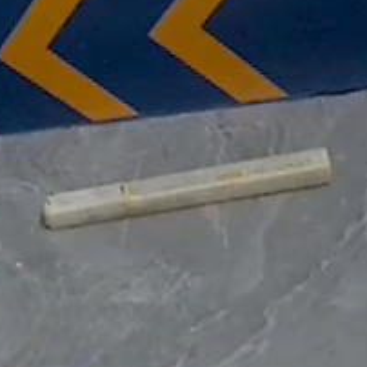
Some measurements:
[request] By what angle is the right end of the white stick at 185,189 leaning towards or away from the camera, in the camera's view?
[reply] Towards by 2°
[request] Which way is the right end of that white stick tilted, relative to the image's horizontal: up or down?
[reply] Up
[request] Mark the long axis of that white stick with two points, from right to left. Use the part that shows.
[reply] 331,164 and 41,213
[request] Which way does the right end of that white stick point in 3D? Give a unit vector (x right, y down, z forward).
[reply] [0.99, -0.15, -0.03]
